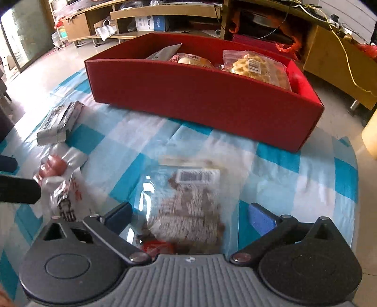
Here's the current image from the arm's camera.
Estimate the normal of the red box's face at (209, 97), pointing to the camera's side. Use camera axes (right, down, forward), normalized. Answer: x=-0.32, y=0.72, z=-0.62
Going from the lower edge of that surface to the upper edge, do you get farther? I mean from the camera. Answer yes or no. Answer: no
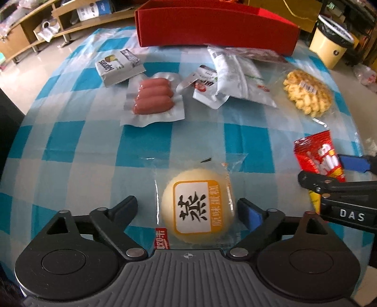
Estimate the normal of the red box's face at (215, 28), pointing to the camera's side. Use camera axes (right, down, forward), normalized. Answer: x=0.08, y=0.84, z=-0.54
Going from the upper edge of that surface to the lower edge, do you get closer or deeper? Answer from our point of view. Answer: deeper
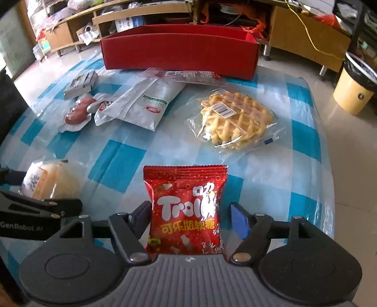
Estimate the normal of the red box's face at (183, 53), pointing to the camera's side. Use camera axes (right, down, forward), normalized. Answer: x=-0.22, y=0.73, z=-0.65
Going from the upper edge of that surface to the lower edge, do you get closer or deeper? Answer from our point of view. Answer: deeper
